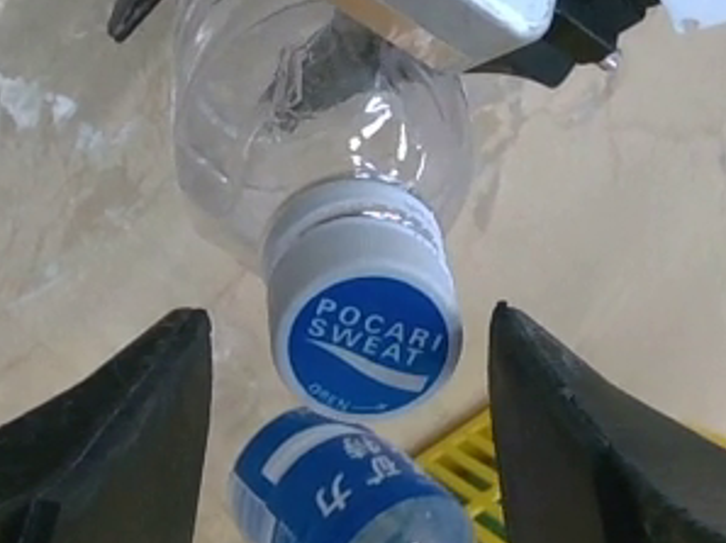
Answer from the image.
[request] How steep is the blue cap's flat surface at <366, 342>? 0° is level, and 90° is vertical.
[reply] 27°
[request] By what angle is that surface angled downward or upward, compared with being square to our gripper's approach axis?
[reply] 28° up
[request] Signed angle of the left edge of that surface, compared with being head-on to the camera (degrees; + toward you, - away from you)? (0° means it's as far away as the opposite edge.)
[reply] 6
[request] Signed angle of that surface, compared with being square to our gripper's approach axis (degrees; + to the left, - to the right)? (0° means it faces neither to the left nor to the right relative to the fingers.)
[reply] -5
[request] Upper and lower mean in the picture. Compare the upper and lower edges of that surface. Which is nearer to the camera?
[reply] upper
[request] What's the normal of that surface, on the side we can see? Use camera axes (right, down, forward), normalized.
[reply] [0.08, 0.42, -0.90]
